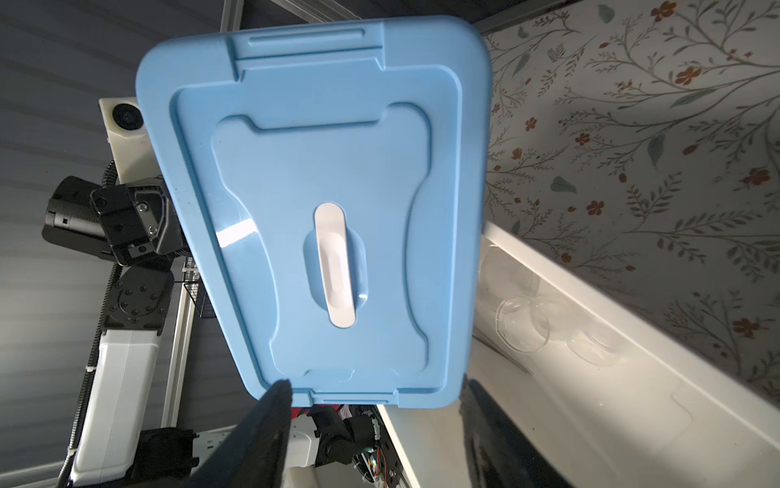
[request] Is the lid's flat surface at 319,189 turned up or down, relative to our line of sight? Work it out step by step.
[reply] Normal (right, down, forward): [-0.01, 0.44, -0.90]
Result: down
